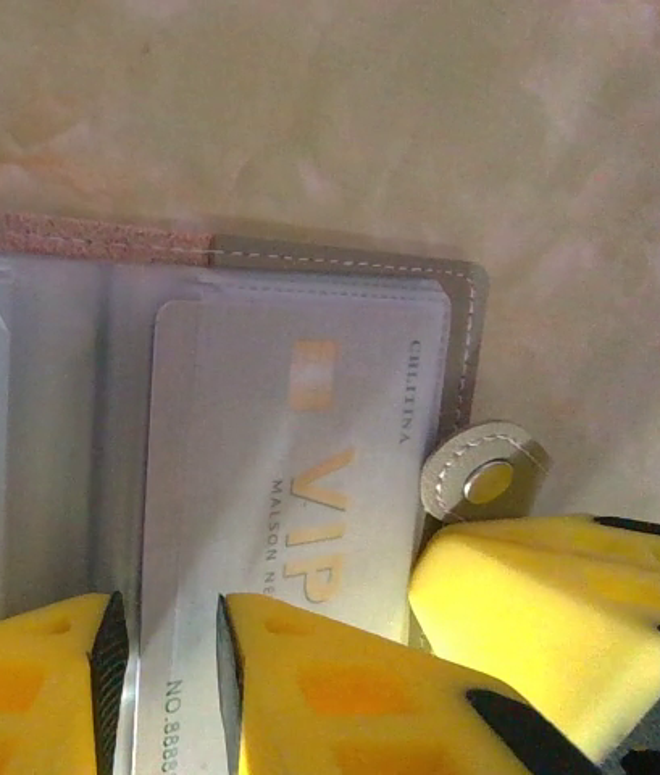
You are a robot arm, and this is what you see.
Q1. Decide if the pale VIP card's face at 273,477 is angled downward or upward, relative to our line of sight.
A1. down

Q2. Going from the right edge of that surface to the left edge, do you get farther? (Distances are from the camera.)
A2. no

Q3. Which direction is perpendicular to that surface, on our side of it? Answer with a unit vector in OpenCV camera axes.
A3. [0.65, 0.16, -0.74]

